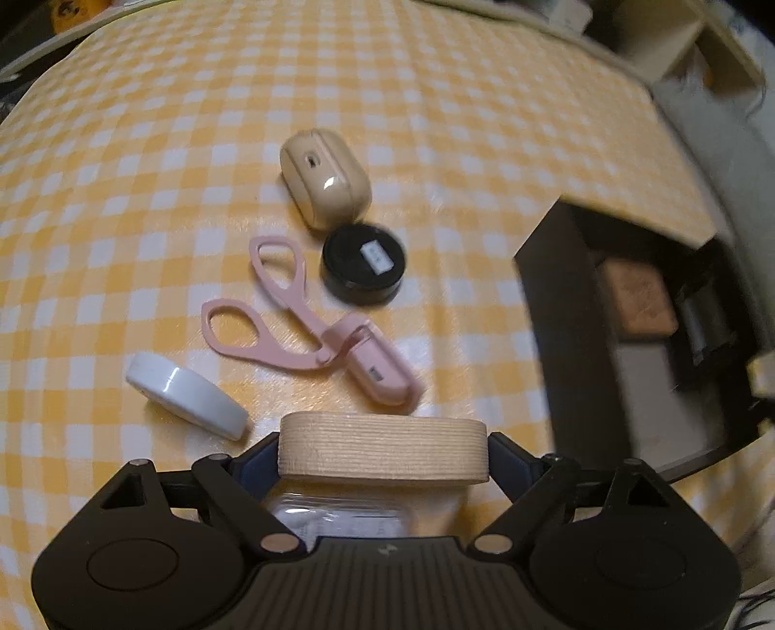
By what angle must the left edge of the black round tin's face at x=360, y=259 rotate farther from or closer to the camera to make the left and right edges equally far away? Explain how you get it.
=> Normal (right, down, forward): x=0.23, y=-0.39, z=-0.89
Result: turn it farther from the camera by 11°
